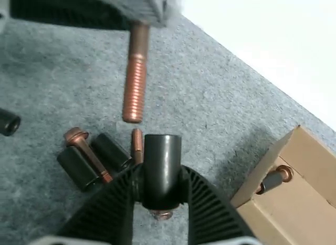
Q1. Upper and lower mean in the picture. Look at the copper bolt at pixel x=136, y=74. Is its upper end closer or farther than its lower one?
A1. farther

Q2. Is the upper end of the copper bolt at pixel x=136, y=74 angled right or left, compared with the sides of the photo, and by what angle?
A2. 5° right

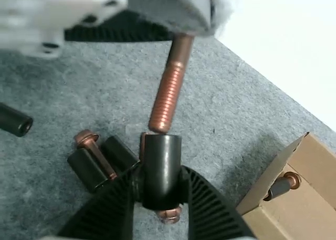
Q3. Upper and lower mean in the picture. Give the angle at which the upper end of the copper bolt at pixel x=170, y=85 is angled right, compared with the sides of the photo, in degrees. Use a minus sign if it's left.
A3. 16

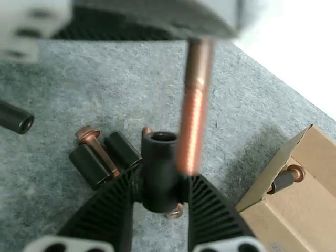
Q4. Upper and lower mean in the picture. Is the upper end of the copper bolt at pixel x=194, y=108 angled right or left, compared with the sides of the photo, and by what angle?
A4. 7° right

